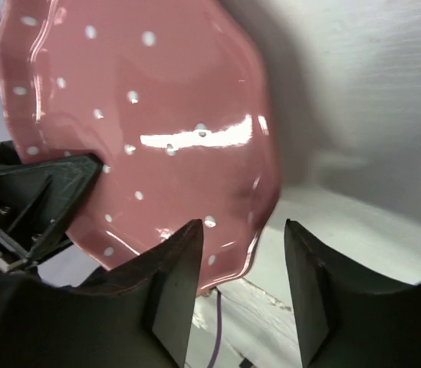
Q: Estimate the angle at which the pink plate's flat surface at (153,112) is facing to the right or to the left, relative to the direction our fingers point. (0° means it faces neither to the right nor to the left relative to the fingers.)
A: To the left by 28°.
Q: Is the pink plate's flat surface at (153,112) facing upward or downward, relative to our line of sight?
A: Downward.
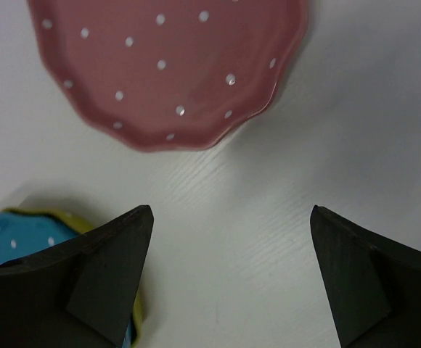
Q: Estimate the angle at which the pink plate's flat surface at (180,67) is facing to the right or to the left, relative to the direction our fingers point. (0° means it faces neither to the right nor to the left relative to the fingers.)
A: To the left by 16°.
